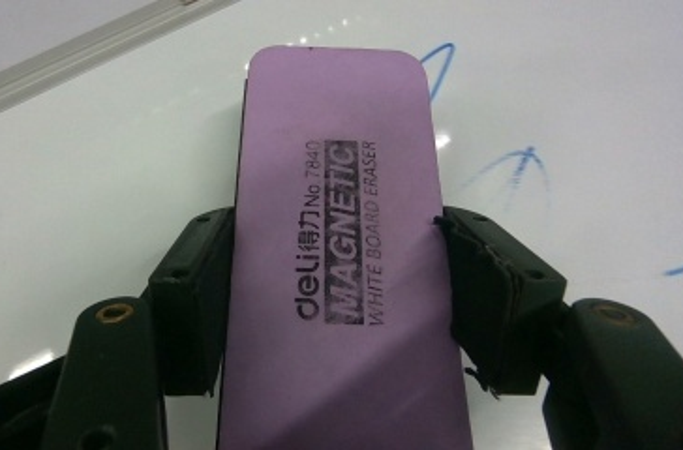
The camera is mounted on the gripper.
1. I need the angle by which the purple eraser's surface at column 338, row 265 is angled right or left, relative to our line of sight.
7° right
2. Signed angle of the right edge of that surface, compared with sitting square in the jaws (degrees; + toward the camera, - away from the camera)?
-2
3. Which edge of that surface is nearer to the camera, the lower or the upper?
lower
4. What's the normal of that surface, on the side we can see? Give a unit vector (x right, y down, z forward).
x=0.13, y=-0.35, z=-0.93
